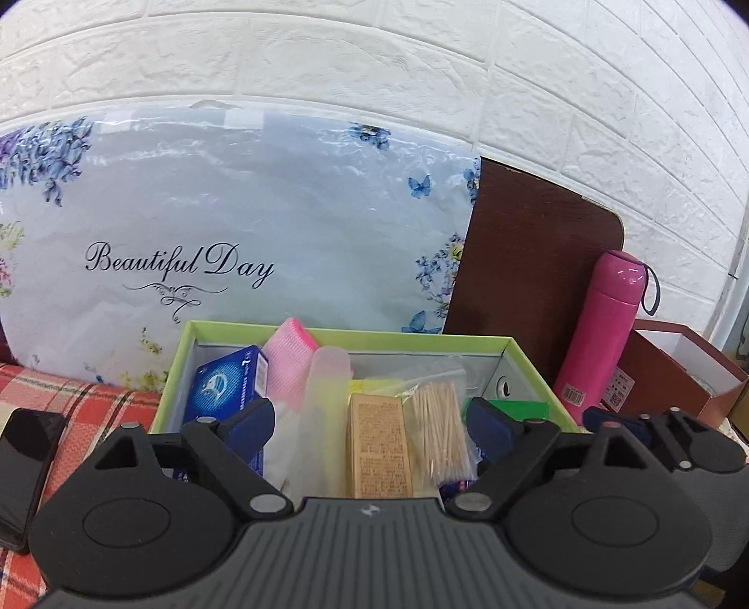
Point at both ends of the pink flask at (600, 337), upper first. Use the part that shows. (626, 253) and (565, 418)
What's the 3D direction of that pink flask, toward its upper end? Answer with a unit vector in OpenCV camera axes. [0.13, -0.93, -0.35]
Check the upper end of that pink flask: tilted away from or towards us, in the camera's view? towards
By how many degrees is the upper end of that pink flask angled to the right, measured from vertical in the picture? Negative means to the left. 20
